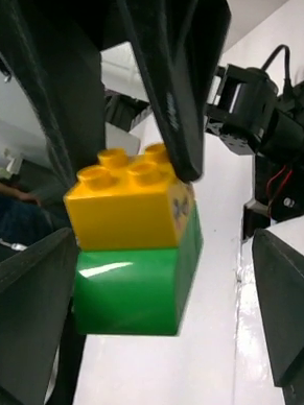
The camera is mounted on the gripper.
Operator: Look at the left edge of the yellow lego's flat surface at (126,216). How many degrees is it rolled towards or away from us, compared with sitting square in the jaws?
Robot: 9 deg away.
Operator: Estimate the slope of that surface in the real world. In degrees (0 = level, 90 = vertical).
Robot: 65 deg.
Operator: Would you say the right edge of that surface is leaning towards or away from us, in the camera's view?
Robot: Towards.
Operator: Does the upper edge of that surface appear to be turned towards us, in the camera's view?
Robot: Yes.
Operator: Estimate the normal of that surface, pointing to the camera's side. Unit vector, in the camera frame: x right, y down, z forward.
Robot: x=-0.22, y=0.45, z=-0.87
